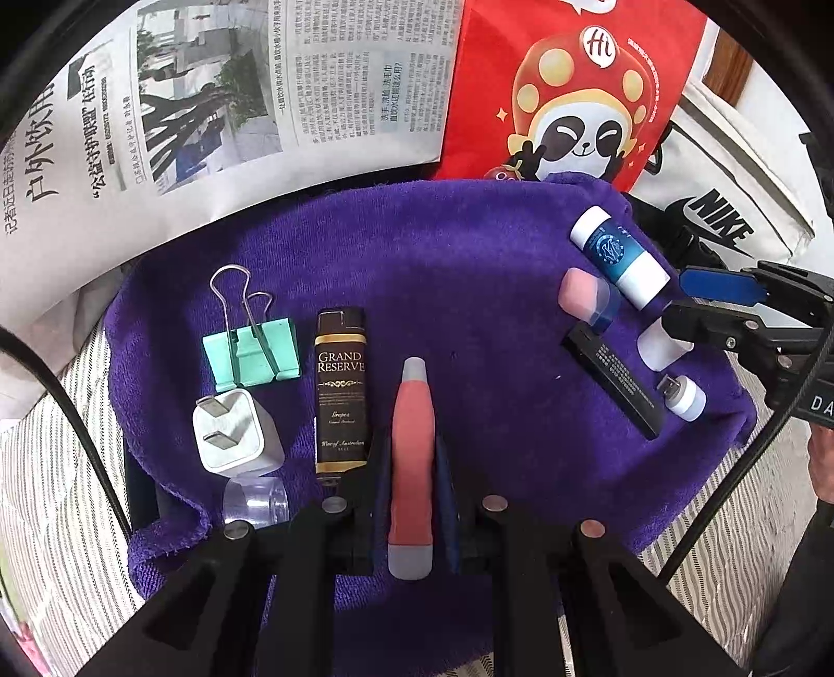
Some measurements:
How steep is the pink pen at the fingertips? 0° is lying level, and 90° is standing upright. 2°.
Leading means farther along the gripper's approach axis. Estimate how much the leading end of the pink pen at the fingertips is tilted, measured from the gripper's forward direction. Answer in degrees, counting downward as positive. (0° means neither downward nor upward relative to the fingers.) -46
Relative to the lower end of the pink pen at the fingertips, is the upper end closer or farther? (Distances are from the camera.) Farther.
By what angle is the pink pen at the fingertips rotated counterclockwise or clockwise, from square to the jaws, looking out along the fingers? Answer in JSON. {"direction": "CW", "degrees": 2}
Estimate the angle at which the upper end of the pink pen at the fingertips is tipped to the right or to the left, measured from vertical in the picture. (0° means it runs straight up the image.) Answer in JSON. {"direction": "right", "degrees": 2}
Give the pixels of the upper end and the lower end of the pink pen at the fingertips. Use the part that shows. (415, 357) and (408, 580)
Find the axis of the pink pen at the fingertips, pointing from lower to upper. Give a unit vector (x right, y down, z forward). (0.02, -0.84, 0.54)
